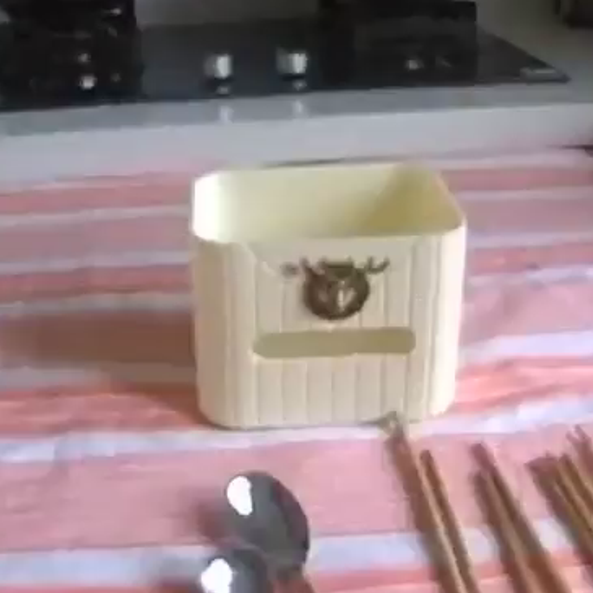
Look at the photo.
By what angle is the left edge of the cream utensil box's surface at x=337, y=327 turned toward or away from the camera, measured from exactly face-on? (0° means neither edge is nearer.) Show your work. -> Normal (right, down, forward): x=0.08, y=0.43, z=-0.90
Result: 8 deg toward.
